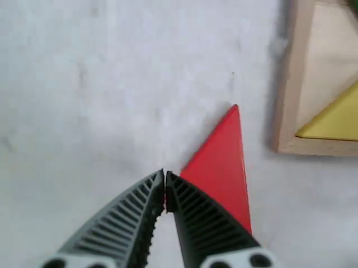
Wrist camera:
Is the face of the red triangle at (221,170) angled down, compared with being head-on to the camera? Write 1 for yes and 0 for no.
1
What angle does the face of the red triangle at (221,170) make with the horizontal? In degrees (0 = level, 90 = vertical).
1°
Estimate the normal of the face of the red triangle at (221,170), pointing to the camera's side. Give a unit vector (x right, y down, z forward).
(0.02, 0.12, -0.99)
